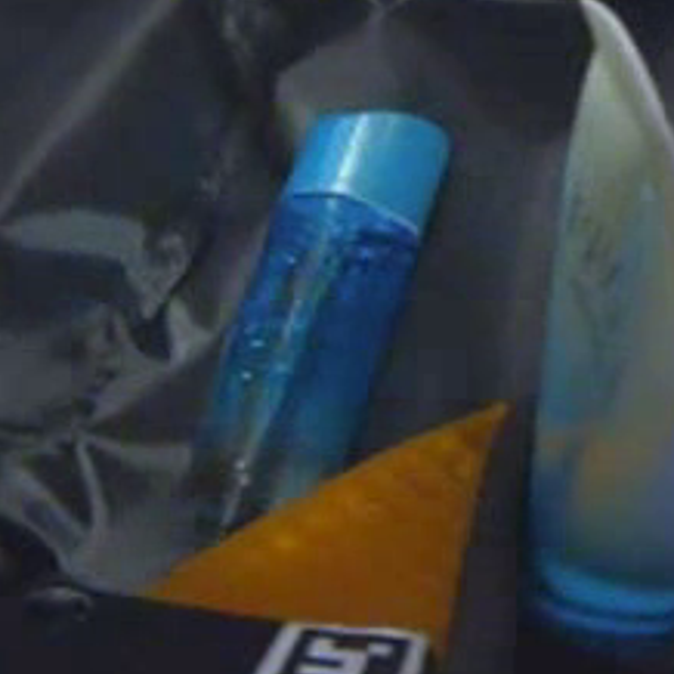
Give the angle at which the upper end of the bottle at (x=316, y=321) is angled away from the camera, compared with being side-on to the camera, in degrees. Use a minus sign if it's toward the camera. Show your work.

Ends: upper (x=385, y=107); lower (x=257, y=536)
Axis, lower to upper (right, down, forward): [0.26, -0.95, 0.15]
Result: 10

